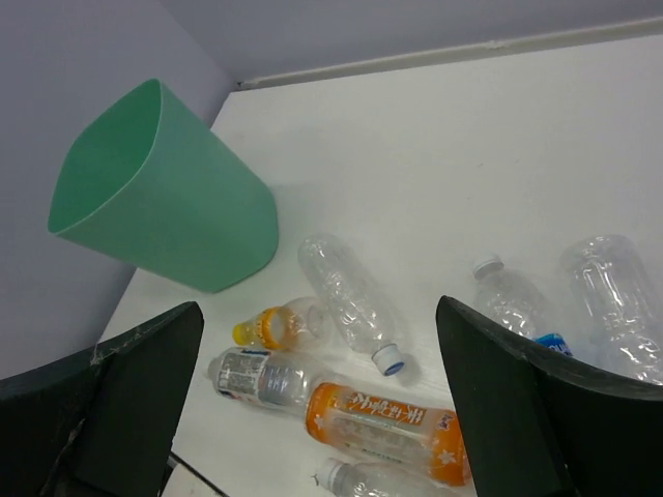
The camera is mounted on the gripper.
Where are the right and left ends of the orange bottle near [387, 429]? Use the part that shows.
[473, 458] and [309, 402]
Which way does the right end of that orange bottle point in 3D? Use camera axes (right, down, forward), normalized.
[0.80, 0.04, -0.59]
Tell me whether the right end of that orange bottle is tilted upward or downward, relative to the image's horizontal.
Down
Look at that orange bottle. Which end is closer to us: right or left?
Right
